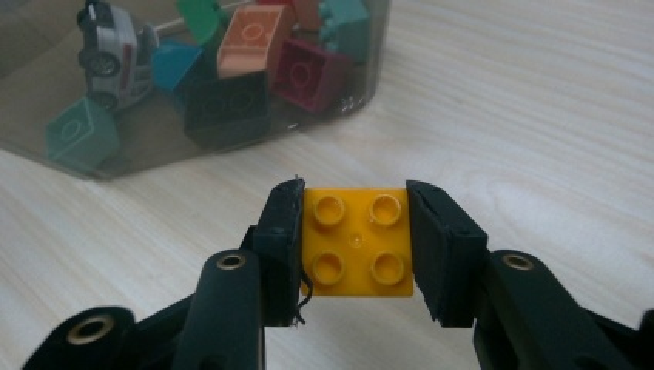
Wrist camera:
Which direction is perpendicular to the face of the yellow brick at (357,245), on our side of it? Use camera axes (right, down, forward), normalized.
(-0.06, -0.19, -0.98)

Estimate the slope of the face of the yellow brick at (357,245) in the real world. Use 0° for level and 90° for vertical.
14°

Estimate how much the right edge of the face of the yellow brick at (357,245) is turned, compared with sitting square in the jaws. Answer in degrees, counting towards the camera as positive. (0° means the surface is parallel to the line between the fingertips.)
4

